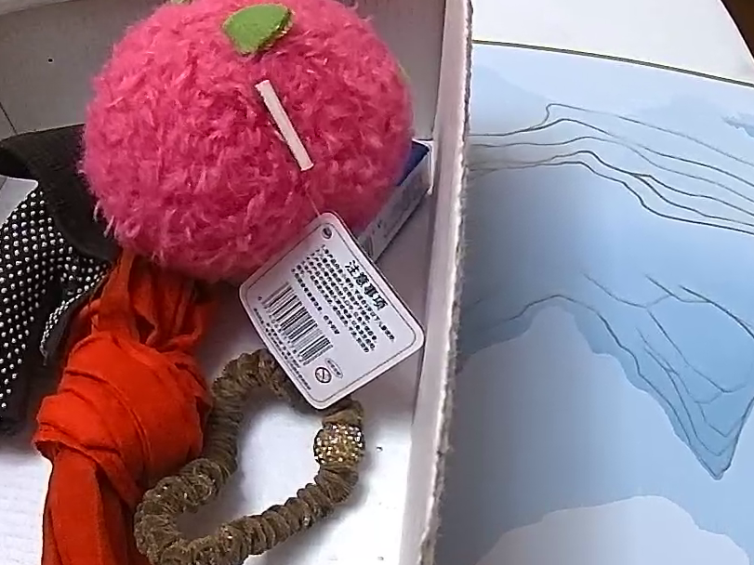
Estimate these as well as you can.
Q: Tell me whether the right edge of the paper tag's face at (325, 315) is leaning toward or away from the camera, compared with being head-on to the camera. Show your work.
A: Normal (right, down, forward): x=-0.39, y=-0.09, z=-0.92
Result: toward
